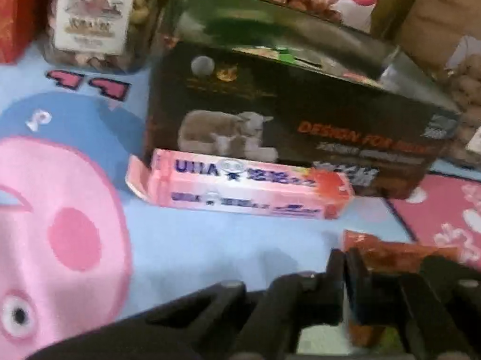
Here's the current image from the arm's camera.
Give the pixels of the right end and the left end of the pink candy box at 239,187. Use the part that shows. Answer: 353,200 and 126,172
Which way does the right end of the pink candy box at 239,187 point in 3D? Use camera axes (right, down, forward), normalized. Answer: (0.96, 0.12, 0.24)
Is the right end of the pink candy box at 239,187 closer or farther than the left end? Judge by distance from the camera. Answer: Farther
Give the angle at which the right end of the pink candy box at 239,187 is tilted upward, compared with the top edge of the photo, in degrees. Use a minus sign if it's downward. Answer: -7
